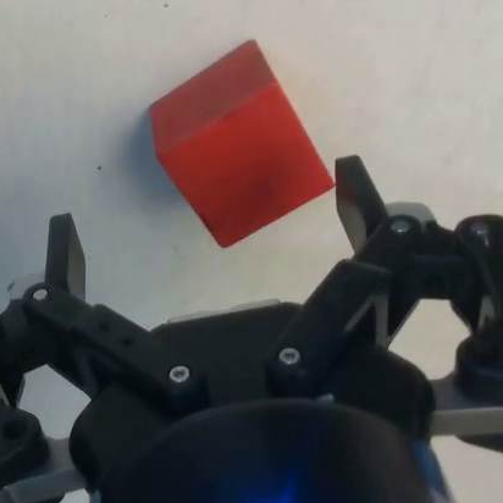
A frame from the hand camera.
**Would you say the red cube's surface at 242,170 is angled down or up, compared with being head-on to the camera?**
Down.

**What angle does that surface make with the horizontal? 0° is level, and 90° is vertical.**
3 degrees.

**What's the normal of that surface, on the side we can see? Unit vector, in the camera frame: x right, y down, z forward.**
x=0.13, y=0.56, z=-0.82

